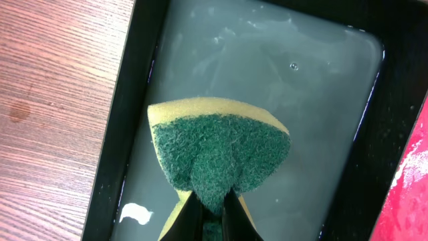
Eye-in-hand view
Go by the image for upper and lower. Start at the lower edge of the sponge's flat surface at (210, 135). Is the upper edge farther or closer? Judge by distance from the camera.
Closer.
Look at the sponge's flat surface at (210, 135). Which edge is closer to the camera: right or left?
Left.
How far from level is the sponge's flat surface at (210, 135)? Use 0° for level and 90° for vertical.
12°.
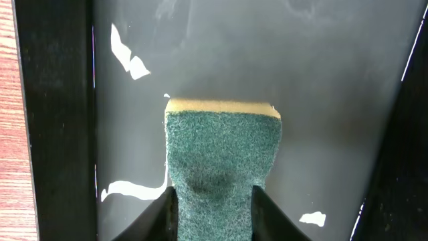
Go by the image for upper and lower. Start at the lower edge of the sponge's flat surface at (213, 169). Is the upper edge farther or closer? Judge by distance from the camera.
Closer.
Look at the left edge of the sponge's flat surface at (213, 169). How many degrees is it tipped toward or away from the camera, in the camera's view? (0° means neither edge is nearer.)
1° toward.
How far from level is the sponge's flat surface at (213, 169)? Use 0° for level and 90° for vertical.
1°.
